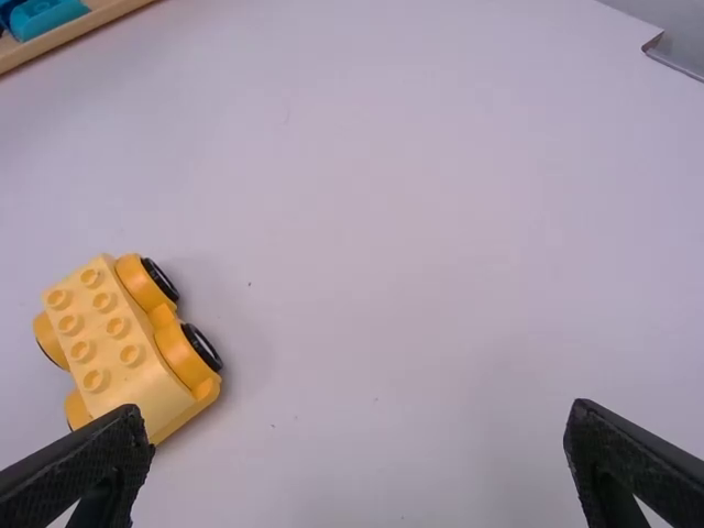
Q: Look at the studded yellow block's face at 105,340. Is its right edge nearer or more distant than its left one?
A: nearer
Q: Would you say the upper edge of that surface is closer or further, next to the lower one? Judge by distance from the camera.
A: further
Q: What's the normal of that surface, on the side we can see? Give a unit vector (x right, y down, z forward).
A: [-0.11, -0.52, -0.85]
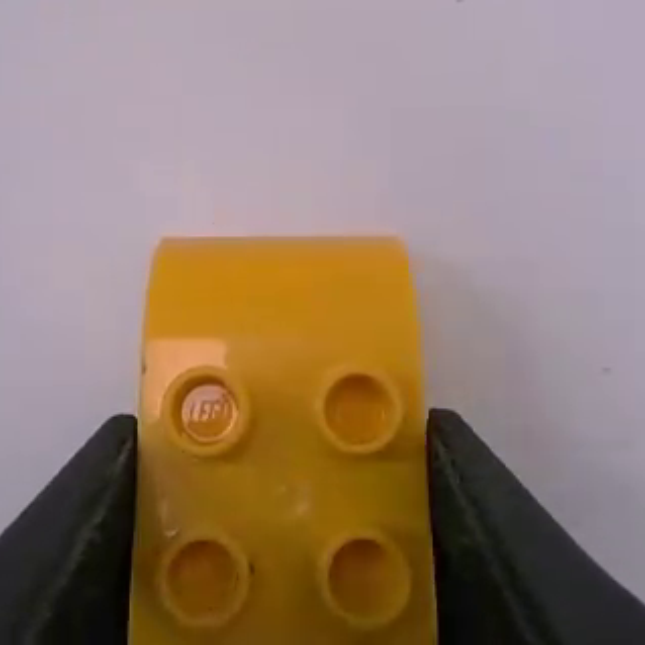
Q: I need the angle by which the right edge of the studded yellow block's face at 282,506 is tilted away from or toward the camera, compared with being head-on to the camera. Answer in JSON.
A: {"direction": "away", "degrees": 1}
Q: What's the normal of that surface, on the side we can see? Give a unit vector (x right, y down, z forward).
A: [0.06, -0.13, -0.99]
